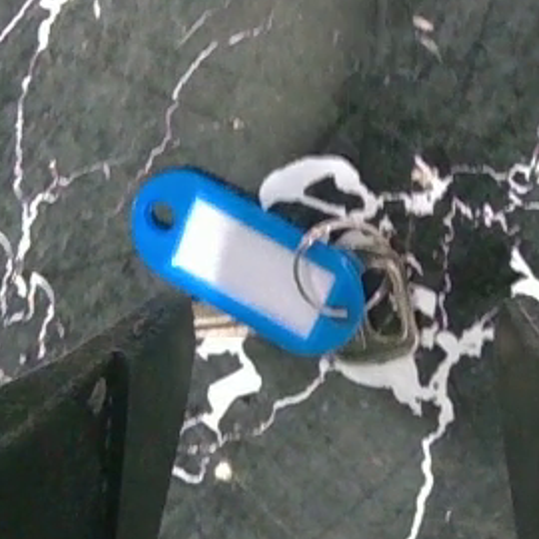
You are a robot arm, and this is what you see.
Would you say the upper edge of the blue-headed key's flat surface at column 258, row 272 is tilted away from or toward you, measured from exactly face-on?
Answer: toward me
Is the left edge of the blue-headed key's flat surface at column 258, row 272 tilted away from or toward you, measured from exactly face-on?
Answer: away from me
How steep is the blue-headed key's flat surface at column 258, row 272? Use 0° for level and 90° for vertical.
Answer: 3 deg
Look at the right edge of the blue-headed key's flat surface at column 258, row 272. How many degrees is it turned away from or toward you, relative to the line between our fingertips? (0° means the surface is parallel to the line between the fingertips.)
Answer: toward me by 14 deg
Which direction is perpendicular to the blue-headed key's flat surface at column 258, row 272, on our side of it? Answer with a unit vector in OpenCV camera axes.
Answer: x=-0.35, y=0.32, z=-0.88
